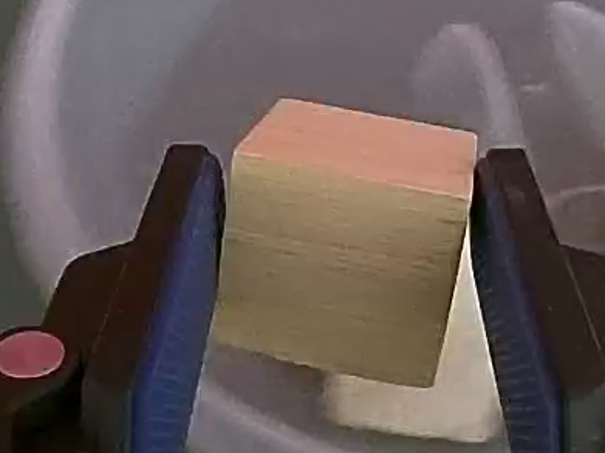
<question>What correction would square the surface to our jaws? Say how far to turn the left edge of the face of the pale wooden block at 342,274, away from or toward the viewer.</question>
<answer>turn it toward the viewer by 11 deg</answer>
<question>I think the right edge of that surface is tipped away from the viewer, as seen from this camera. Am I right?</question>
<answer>no</answer>
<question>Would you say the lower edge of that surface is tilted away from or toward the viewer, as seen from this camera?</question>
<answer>away</answer>
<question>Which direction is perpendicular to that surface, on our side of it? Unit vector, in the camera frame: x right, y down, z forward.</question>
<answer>[-0.23, 0.45, -0.87]</answer>
